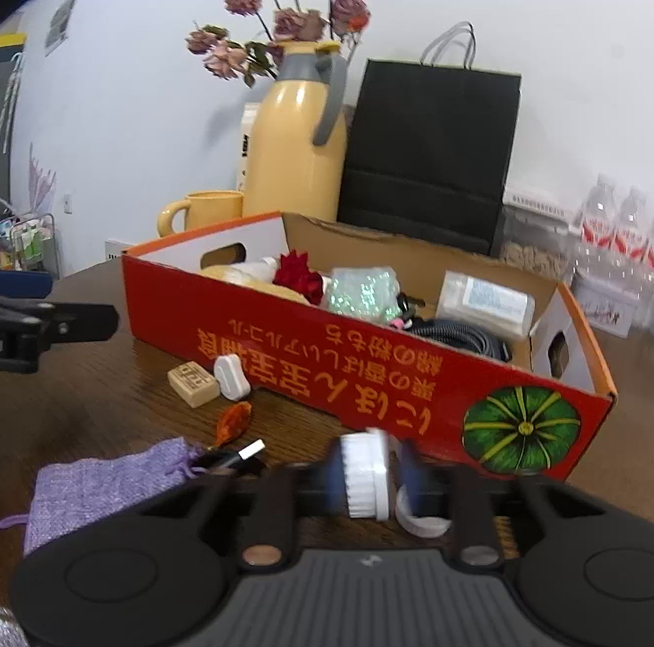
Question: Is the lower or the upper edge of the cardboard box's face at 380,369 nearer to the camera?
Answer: The upper edge.

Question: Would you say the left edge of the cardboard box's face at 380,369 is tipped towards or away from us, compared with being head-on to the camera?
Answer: Away.

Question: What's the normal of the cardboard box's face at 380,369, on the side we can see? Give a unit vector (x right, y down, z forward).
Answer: (-0.45, 0.39, -0.80)

